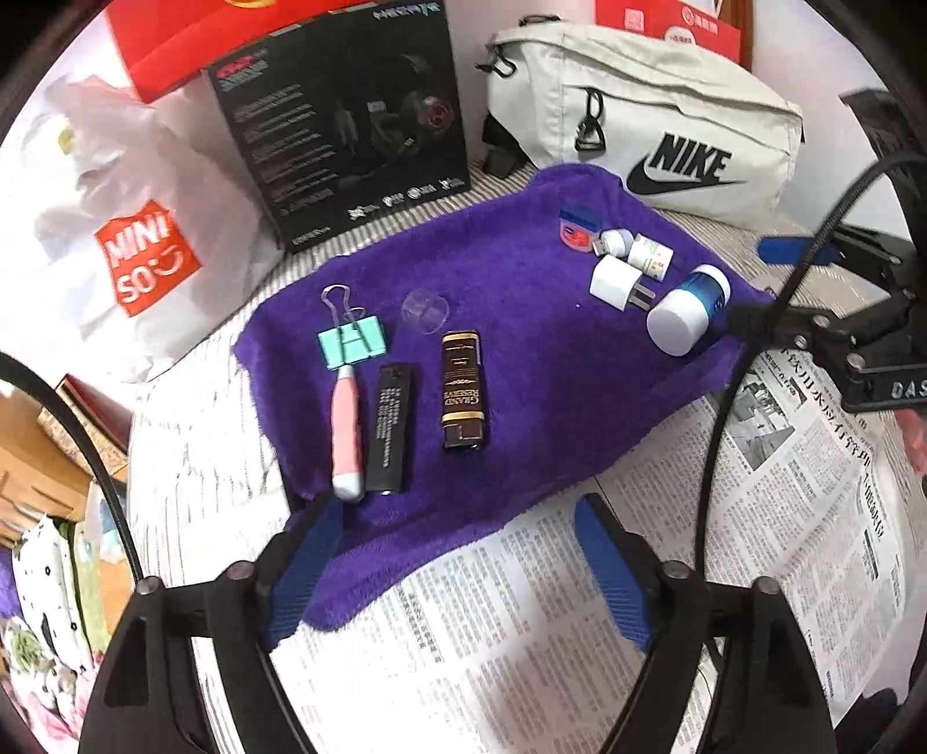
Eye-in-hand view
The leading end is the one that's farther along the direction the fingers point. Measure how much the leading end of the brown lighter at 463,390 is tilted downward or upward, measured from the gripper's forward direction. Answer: upward by 45 degrees
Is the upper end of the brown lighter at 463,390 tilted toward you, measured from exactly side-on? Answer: no
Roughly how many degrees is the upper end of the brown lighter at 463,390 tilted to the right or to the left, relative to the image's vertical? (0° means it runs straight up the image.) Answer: to the left by 1 degree
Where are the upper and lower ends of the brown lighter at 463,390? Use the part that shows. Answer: 462,331 and 464,449
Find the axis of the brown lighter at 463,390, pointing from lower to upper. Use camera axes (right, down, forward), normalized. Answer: x=-0.02, y=-0.84, z=0.55
